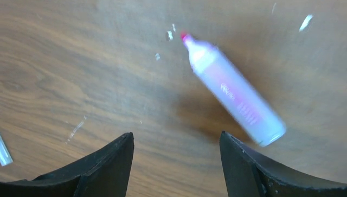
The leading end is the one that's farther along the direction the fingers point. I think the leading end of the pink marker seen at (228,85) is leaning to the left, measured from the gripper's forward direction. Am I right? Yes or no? yes
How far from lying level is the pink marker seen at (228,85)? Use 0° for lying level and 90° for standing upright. 8°
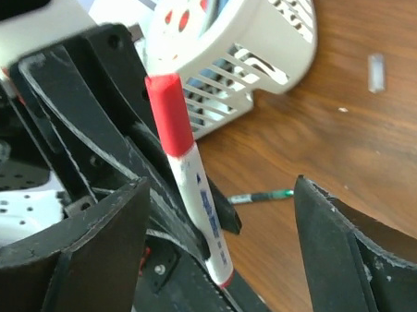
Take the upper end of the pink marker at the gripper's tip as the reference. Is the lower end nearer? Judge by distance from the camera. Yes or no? no
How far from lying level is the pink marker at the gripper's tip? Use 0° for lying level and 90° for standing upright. 50°
